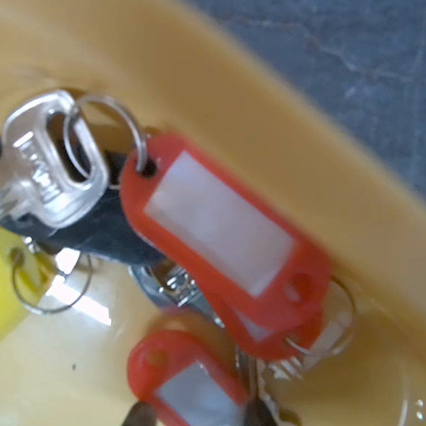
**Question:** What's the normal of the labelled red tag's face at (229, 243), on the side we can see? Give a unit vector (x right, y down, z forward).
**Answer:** [0.15, 0.00, -0.99]

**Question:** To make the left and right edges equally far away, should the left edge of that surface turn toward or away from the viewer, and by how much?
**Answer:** turn it 11 degrees away from the viewer

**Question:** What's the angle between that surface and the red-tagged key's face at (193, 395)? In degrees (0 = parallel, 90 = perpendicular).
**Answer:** 11 degrees

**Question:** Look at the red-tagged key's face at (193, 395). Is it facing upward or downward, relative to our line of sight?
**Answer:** downward

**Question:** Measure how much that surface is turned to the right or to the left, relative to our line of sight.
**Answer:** 5 degrees to the left

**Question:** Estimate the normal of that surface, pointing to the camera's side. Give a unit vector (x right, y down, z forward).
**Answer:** [-0.02, 0.08, -1.00]

